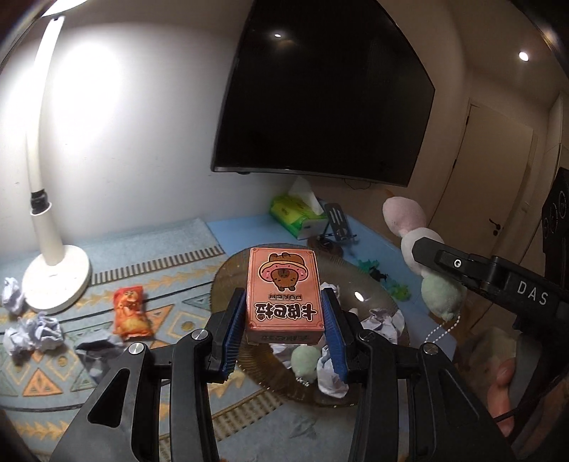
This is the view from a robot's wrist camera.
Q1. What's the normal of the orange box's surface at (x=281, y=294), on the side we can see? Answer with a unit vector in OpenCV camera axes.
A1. [0.14, -0.71, -0.69]

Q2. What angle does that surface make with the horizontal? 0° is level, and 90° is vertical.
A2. 16°

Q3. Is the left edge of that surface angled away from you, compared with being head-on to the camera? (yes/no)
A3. No

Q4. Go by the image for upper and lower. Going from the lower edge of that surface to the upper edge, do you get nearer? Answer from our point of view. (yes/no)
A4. No

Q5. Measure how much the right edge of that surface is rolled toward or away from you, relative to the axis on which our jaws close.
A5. 7° away

